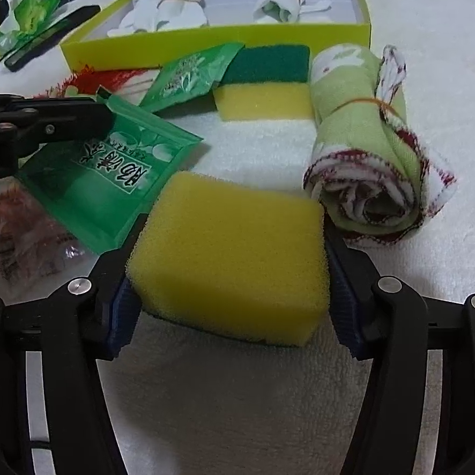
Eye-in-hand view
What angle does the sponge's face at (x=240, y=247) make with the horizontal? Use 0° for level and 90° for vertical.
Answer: 17 degrees
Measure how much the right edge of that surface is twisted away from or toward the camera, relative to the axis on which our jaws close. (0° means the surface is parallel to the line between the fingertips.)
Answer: away from the camera by 7 degrees
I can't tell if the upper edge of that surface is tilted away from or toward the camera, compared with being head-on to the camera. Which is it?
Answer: away from the camera
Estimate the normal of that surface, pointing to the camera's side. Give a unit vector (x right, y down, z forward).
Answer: x=0.14, y=-0.61, z=-0.78
